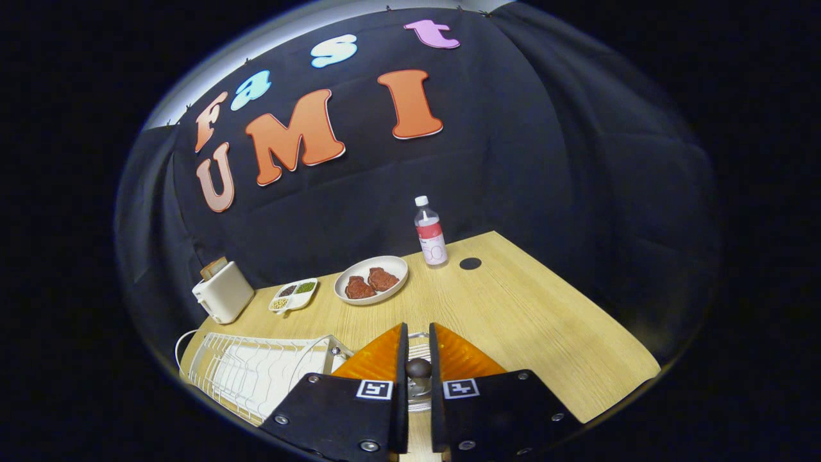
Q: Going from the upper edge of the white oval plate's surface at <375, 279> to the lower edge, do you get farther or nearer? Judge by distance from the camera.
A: nearer
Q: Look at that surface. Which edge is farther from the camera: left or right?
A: the left edge
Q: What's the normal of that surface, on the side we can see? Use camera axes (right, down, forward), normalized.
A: x=-0.28, y=-0.89, z=-0.35
